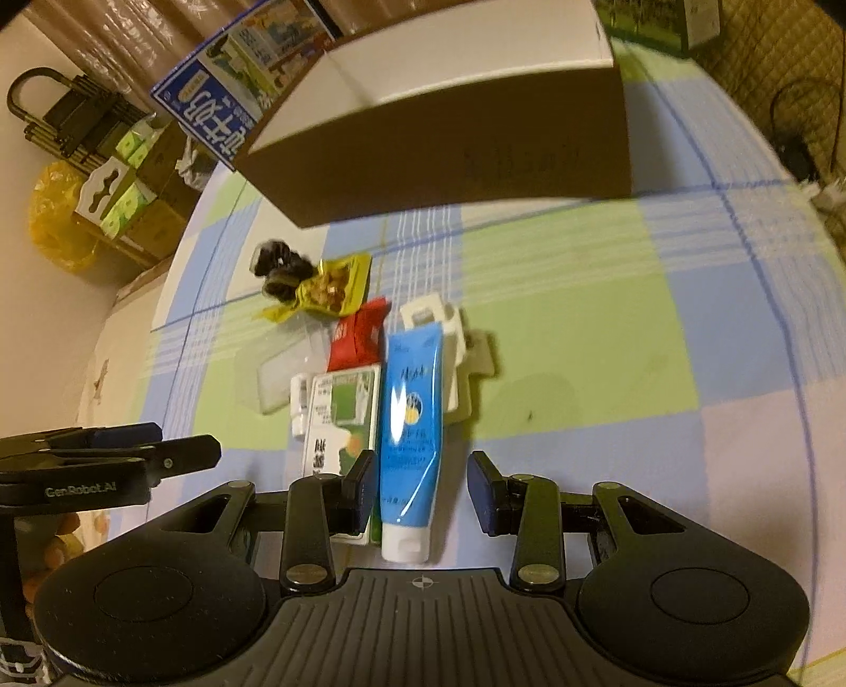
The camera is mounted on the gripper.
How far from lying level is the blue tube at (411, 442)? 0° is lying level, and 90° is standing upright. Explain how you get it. Ends: lower (406, 562); upper (416, 321)
Axis, upper to lower (right, down, forward): [-0.04, 0.95, -0.31]
Up: [-0.41, -0.41, -0.82]
Result: 7°.
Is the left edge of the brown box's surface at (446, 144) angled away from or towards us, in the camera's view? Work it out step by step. Normal (right, down, forward): [-0.21, 0.92, -0.33]
Result: Away from us.
